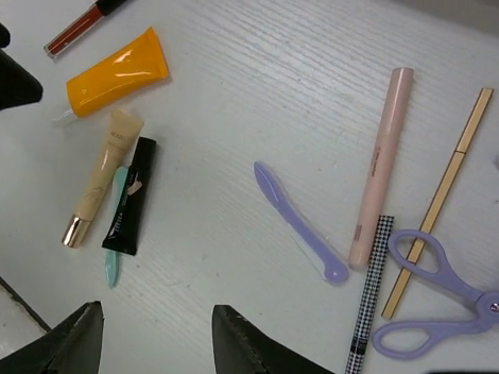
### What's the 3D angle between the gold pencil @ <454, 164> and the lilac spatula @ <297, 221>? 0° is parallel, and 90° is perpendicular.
58 degrees.

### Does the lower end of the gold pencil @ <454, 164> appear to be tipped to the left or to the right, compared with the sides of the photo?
To the left.

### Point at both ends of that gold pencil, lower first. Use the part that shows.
<424, 232> and <489, 88>

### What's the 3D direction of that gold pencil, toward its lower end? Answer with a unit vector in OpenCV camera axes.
x=-0.34, y=0.94, z=-0.07

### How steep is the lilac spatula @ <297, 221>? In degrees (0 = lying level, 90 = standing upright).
1 degree.

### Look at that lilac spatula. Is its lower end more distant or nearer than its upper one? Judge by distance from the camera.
Nearer.

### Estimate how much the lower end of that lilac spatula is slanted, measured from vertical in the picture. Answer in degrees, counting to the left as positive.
-39

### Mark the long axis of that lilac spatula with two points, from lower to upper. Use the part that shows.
<345, 281> and <252, 164>

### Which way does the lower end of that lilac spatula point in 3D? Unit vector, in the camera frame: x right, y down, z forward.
x=0.60, y=0.76, z=-0.27

